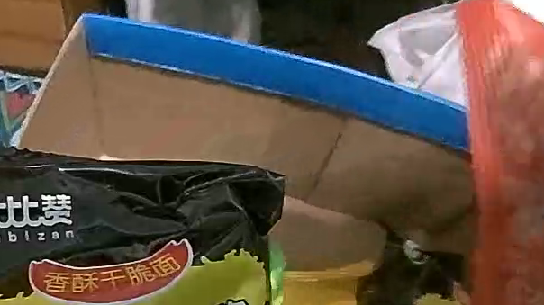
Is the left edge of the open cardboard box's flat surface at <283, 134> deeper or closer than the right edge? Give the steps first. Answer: Normal (right, down, forward): (-0.15, 0.79, -0.59)
Result: deeper
